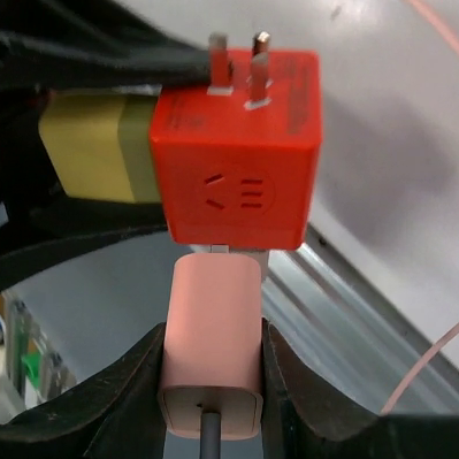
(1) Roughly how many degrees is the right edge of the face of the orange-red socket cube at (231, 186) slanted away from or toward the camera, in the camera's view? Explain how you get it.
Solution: Normal (right, down, forward): [-0.10, 0.75, -0.66]
Result: Toward by 8 degrees
